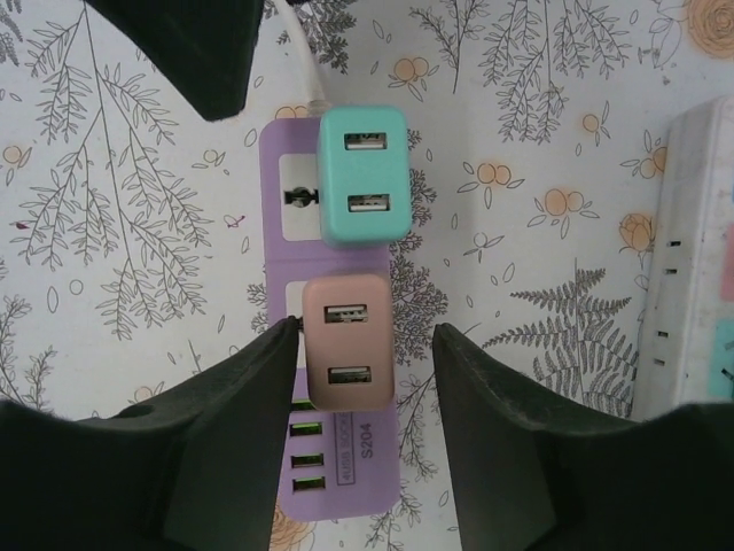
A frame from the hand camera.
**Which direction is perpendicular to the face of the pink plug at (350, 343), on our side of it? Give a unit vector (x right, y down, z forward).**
(-0.06, 0.04, -1.00)

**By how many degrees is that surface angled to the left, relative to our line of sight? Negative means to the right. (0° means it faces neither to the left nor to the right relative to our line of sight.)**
5

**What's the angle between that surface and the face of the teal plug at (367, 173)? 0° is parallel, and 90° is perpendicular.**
12 degrees

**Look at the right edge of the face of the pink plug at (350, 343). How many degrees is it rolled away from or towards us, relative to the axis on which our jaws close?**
towards by 3 degrees

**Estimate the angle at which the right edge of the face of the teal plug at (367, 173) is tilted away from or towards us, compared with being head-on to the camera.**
away by 9 degrees

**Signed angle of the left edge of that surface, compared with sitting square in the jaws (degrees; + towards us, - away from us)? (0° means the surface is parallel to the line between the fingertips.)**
9

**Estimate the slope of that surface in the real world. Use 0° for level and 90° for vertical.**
3 degrees

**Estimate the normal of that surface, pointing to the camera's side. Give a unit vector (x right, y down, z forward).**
(0.15, 0.03, -0.99)

